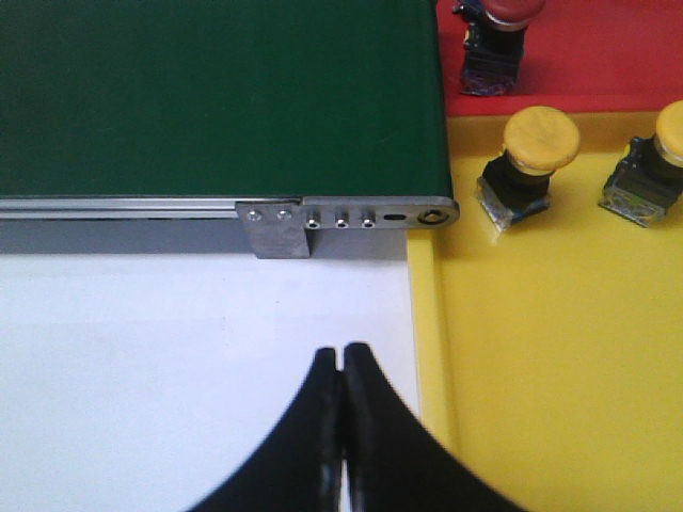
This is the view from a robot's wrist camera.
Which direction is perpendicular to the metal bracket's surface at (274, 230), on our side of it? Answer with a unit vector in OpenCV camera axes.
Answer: [-0.01, 0.92, -0.39]
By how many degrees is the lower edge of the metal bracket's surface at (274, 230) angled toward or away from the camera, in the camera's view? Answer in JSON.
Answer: {"direction": "away", "degrees": 64}
